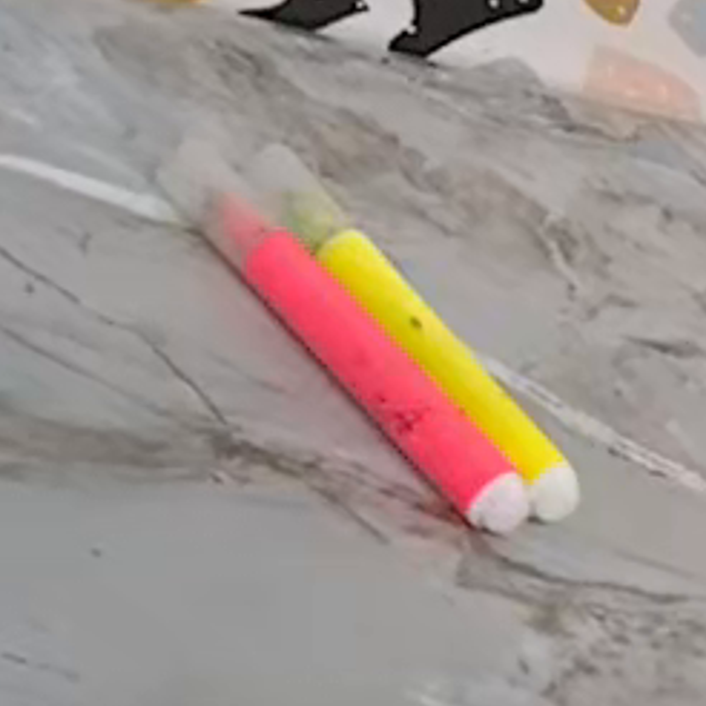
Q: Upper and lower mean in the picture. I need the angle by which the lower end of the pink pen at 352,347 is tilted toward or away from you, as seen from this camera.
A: 40 degrees toward.
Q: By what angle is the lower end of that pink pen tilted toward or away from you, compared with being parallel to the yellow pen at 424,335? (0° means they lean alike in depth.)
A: 1 degree away.
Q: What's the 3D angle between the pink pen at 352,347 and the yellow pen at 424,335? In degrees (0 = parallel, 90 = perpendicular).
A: 1 degree.
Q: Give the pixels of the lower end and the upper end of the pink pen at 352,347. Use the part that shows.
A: 521,523 and 167,153
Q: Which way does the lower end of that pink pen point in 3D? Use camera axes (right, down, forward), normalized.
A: (0.52, 0.57, -0.64)
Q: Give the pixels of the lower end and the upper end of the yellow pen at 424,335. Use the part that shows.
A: 581,501 and 254,154
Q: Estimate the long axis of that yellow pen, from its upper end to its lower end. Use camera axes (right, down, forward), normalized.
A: (0.50, 0.57, -0.65)
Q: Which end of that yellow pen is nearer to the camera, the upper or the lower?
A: Lower.
